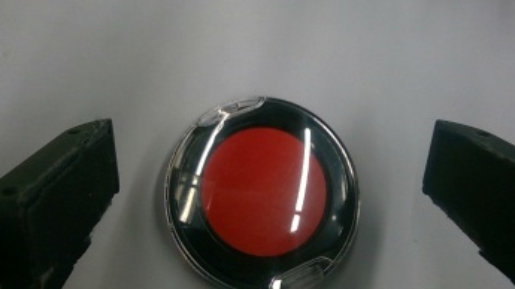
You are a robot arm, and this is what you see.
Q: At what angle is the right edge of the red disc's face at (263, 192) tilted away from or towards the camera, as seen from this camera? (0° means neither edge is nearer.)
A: 7 degrees away from the camera.
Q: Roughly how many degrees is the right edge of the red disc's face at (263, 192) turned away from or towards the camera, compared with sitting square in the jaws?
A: 3 degrees away from the camera.
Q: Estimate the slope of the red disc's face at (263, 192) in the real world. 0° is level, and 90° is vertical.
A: 2 degrees.
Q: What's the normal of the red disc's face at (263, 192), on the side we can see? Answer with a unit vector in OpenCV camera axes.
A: (0.10, -0.23, -0.97)
